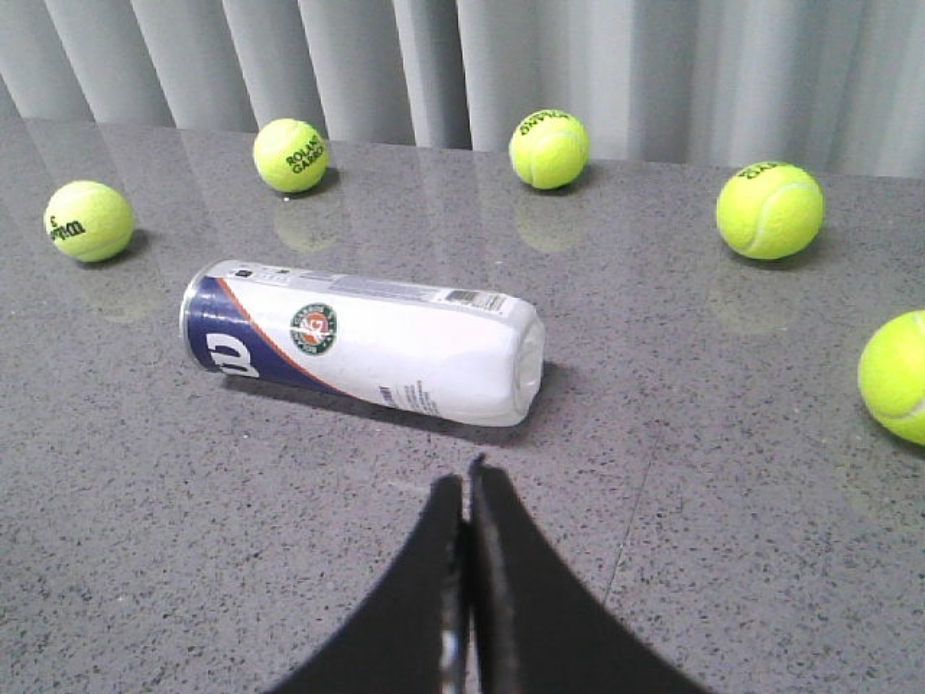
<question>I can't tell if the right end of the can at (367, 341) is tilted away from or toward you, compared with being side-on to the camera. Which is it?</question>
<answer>Toward.</answer>
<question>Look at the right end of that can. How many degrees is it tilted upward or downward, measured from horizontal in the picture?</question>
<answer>Down by 10°.</answer>
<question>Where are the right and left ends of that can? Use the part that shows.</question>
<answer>(542, 371) and (180, 310)</answer>
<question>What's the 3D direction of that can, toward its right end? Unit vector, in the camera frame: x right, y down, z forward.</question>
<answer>[0.93, 0.15, -0.32]</answer>
